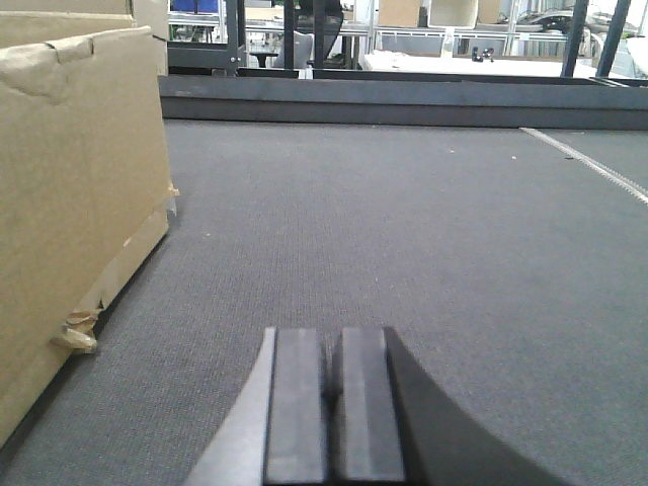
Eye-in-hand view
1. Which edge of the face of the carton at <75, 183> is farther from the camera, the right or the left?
the right edge
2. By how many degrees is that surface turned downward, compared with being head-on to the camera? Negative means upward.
4
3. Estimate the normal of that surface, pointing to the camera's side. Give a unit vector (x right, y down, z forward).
[1.00, 0.05, 0.00]
